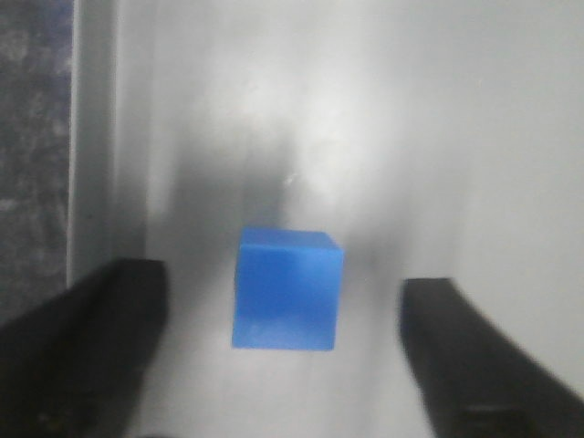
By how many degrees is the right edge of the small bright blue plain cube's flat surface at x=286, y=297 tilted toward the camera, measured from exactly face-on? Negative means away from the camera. -4
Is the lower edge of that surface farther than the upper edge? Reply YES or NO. YES
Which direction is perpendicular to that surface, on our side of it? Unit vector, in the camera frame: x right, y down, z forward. x=0.08, y=0.13, z=-0.99
